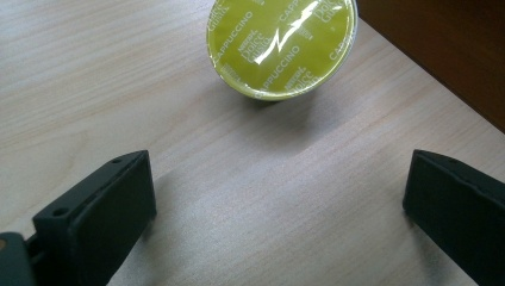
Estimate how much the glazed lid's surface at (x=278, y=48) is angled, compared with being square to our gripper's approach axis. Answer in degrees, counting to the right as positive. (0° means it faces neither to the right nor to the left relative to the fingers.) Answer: -16
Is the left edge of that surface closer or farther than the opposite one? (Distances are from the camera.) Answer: farther
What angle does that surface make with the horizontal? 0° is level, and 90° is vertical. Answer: 29 degrees
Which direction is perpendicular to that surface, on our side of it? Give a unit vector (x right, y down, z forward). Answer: [-0.26, -0.03, -0.96]
